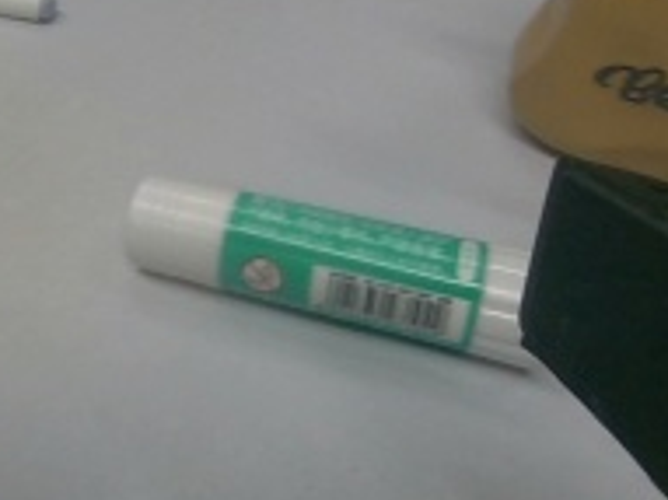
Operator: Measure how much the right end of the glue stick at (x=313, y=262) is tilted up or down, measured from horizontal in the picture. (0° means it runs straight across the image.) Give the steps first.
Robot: Ends: right (x=530, y=319); left (x=128, y=213)
Result: down by 15 degrees
